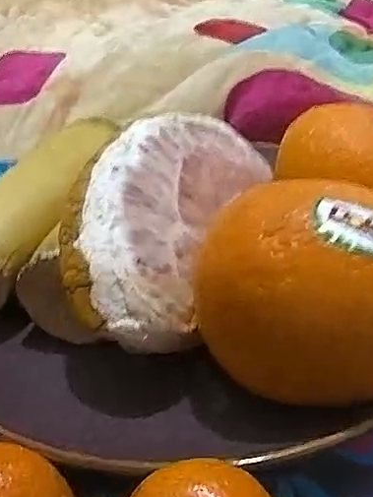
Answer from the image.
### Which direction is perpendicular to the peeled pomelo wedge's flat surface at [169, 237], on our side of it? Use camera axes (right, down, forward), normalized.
[0.60, -0.46, -0.66]

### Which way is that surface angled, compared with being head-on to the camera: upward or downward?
upward

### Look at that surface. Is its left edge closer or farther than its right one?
closer

